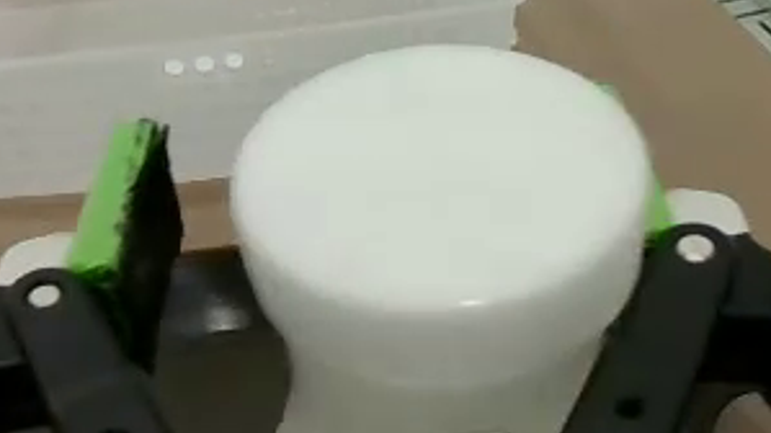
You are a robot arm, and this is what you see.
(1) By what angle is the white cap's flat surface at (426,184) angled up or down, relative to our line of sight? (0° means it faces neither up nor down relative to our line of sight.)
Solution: 46° up
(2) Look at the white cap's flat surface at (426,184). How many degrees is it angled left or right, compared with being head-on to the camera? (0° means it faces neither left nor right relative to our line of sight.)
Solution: 6° left
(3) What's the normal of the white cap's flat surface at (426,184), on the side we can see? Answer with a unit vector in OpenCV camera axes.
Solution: (-0.10, -0.69, -0.71)
